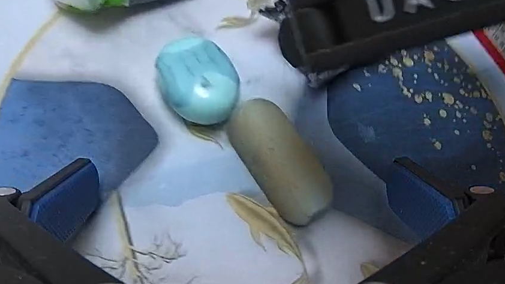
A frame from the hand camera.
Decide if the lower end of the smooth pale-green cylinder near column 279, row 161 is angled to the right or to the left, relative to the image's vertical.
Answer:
Right
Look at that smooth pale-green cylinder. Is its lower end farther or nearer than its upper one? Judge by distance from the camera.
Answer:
Nearer
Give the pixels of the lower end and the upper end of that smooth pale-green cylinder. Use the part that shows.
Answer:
column 317, row 217 and column 242, row 104
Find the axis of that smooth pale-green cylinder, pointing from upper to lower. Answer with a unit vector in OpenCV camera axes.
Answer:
x=0.51, y=0.80, z=-0.32
